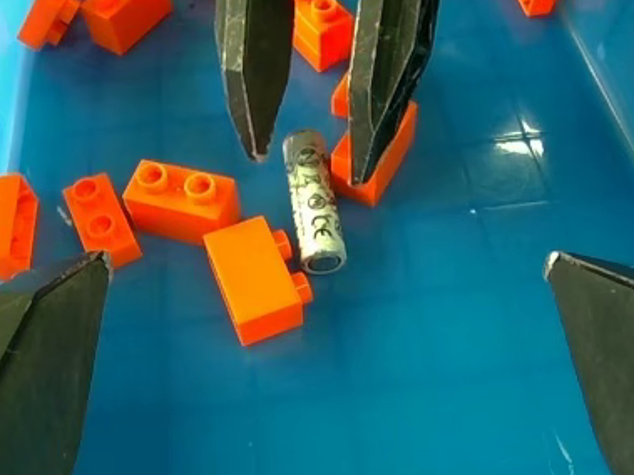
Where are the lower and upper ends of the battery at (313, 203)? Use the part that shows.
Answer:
(325, 274) and (302, 130)
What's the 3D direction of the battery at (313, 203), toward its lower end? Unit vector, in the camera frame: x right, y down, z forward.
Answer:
x=0.13, y=0.85, z=-0.51
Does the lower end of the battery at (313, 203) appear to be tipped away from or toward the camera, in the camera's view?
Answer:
Toward the camera
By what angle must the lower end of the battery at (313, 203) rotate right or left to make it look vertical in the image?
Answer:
Turn it 9° left
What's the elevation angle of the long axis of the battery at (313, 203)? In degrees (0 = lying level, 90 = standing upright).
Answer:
0°
